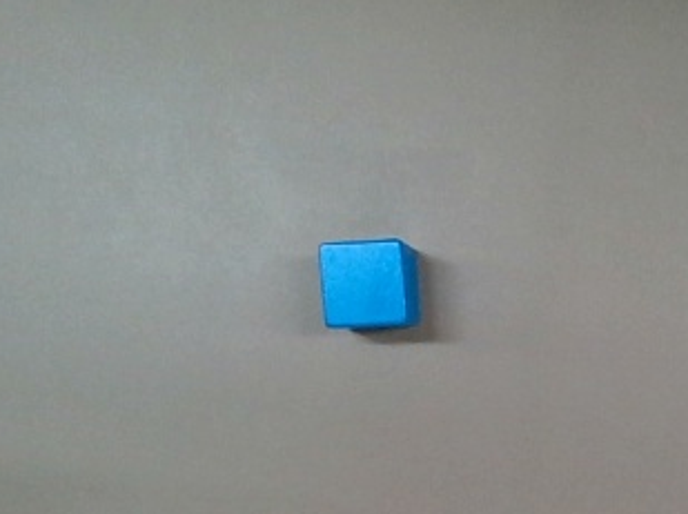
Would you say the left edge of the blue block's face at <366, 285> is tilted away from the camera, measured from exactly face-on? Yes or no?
yes

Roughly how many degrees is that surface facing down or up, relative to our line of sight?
2° up

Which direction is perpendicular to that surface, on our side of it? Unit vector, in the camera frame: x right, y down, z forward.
x=-0.22, y=-0.06, z=-0.97

